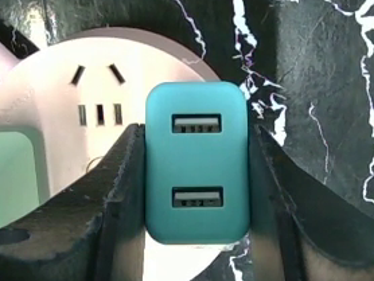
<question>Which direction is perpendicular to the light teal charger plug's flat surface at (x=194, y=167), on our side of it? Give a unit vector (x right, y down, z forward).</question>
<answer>(-0.05, -0.06, -1.00)</answer>
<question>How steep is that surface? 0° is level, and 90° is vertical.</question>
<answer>21°</answer>
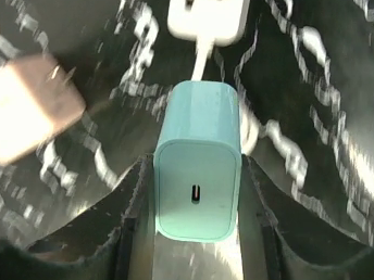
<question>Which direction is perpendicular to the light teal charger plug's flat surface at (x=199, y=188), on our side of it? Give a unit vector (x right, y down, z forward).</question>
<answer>(-0.09, 0.47, -0.88)</answer>
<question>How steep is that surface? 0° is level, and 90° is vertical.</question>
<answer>14°</answer>
